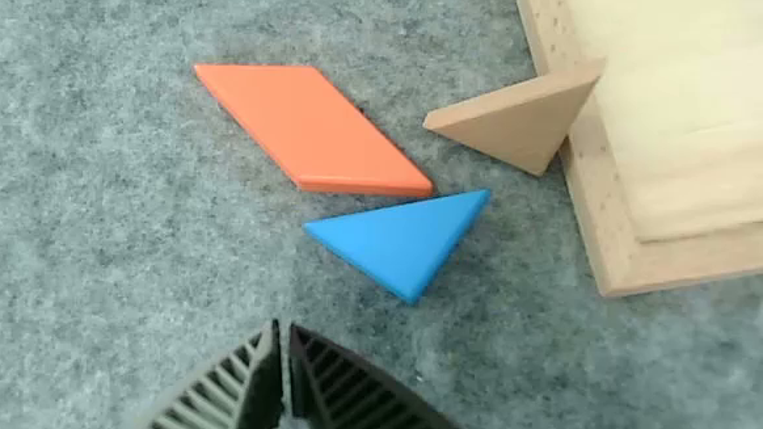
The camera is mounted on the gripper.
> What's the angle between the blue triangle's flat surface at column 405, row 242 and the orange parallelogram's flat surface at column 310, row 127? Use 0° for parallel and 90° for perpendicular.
1°.
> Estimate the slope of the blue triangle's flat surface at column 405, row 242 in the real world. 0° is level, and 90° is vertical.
1°.
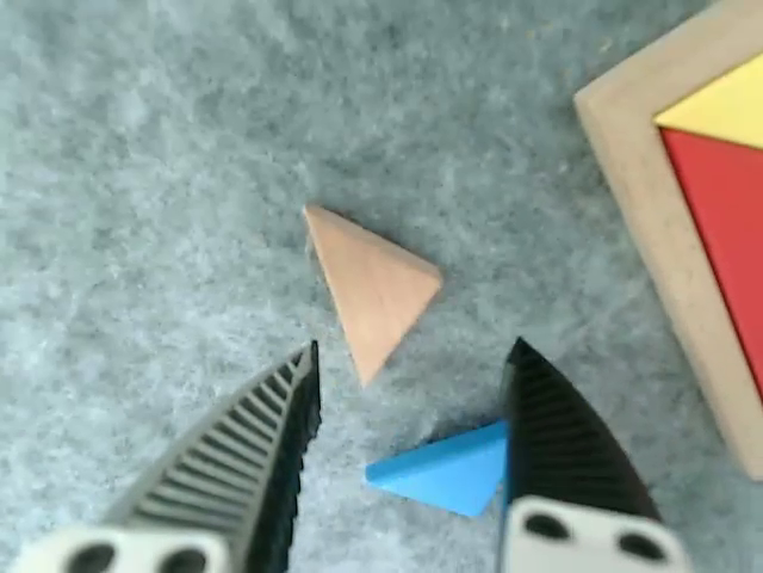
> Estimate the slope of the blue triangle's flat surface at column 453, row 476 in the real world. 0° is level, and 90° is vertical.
1°.
